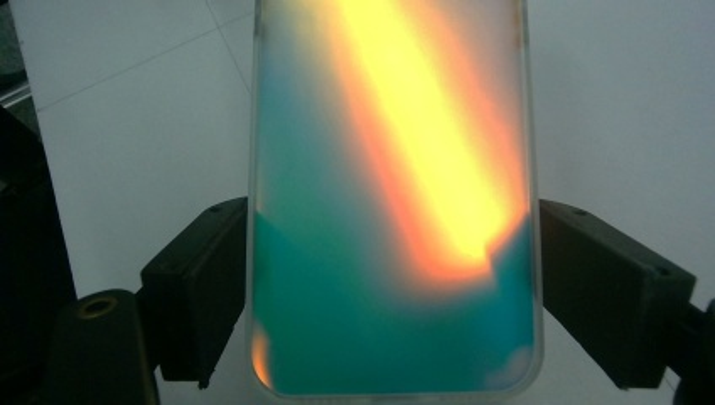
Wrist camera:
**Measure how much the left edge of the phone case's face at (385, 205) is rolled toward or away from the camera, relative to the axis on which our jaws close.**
away by 1 degree

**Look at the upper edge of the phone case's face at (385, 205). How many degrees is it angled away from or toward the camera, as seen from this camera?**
away by 5 degrees

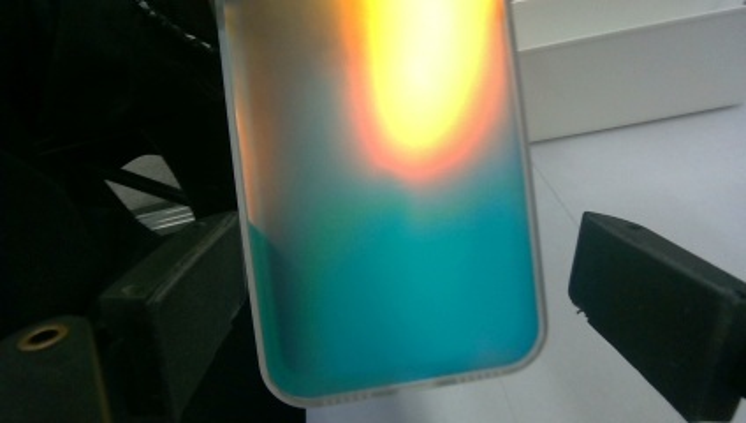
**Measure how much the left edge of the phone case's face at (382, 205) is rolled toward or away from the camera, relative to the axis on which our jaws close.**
toward by 2 degrees

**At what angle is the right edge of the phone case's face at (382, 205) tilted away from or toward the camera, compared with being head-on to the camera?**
away by 4 degrees

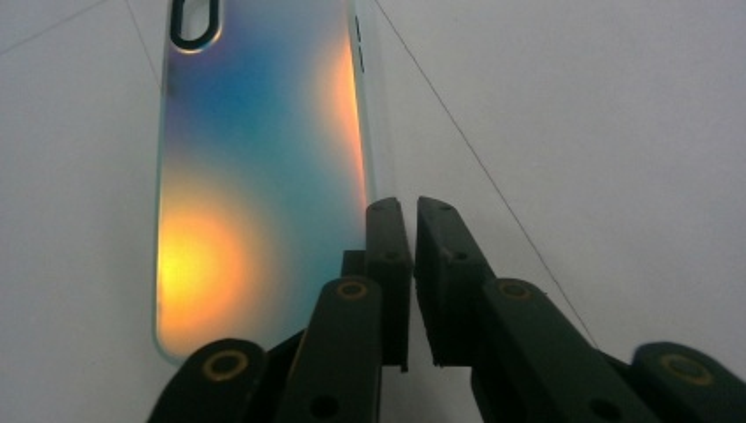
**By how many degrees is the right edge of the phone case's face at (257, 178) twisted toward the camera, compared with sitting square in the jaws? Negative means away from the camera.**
7

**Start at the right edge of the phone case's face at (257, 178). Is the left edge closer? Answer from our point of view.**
no

